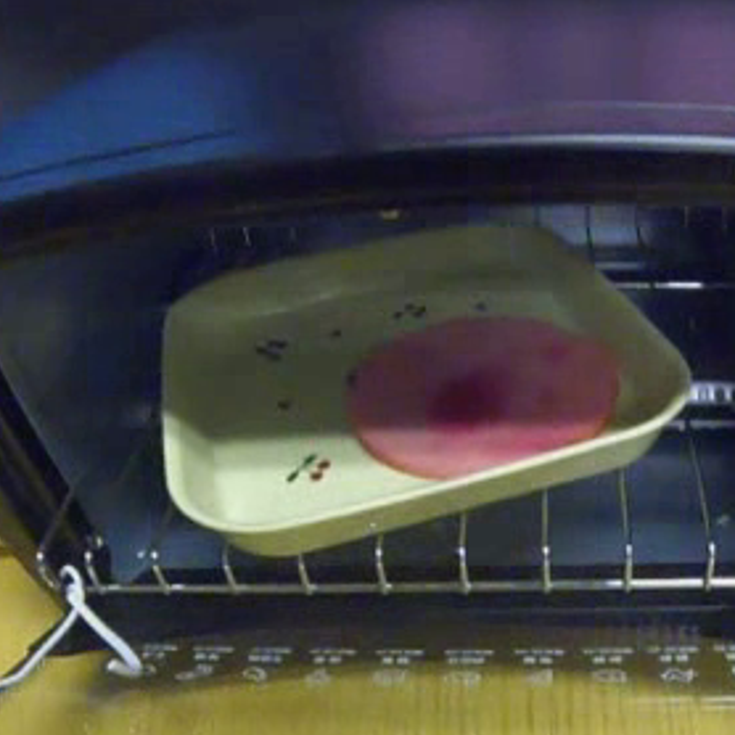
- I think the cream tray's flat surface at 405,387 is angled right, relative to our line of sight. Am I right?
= no
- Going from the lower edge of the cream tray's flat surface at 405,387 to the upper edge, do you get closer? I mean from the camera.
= no
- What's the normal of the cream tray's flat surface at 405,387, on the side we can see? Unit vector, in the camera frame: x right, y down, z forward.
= x=-0.20, y=-0.76, z=-0.62
